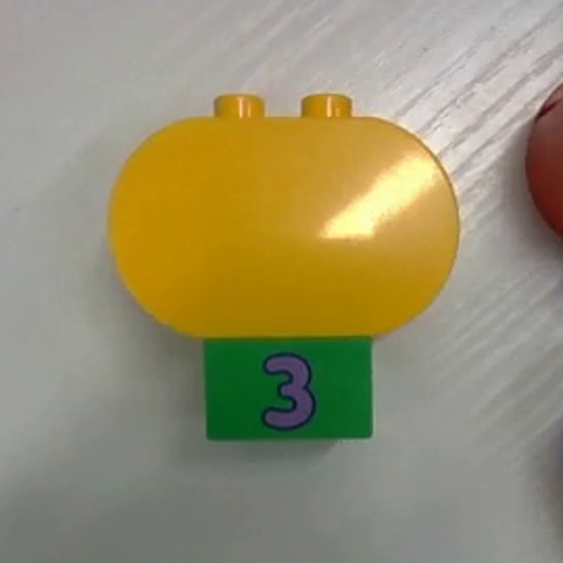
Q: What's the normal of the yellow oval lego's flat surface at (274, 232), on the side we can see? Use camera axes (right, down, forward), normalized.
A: (-0.05, -0.03, -1.00)
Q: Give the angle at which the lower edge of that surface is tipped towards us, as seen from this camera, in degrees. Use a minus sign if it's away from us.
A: 5
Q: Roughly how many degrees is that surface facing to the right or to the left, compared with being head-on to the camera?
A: left by 3 degrees
